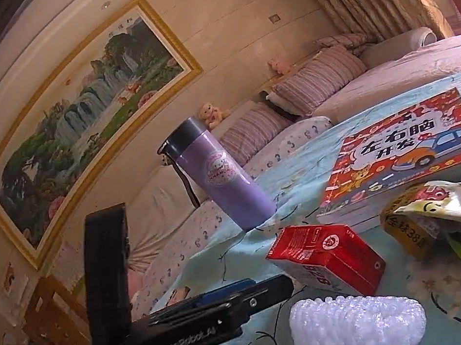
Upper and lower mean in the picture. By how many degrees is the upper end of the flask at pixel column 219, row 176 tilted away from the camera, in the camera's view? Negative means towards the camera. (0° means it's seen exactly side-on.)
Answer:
-3
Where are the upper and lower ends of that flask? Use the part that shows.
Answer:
column 174, row 129 and column 265, row 222
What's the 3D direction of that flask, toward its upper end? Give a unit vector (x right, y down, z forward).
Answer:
x=-0.70, y=-0.71, z=-0.07
